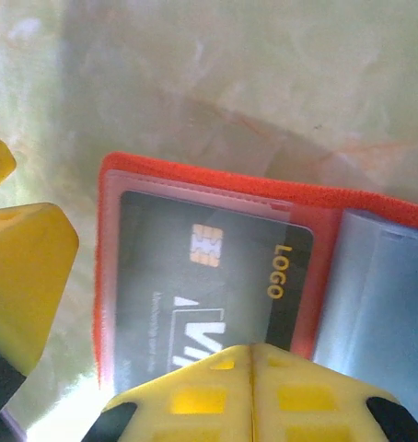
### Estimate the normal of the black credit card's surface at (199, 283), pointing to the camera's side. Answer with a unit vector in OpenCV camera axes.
[-0.39, 0.25, -0.89]

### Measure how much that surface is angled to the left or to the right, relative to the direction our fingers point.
17 deg left

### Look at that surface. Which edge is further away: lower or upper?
Lower

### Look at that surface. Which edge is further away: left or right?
Left

